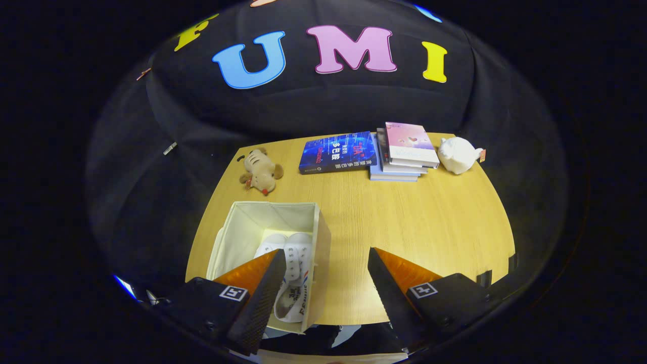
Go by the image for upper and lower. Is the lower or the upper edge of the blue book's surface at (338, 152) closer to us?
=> lower
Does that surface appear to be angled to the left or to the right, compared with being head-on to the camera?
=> left
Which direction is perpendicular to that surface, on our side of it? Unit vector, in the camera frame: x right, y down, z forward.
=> x=-0.29, y=-0.62, z=-0.73
